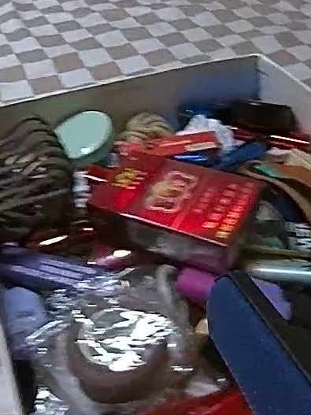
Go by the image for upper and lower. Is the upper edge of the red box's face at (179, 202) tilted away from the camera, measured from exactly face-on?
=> yes
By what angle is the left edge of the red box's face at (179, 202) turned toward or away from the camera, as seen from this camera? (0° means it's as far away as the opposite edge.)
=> away from the camera by 4°
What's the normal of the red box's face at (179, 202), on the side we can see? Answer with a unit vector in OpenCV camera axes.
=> [-0.07, -0.74, -0.67]
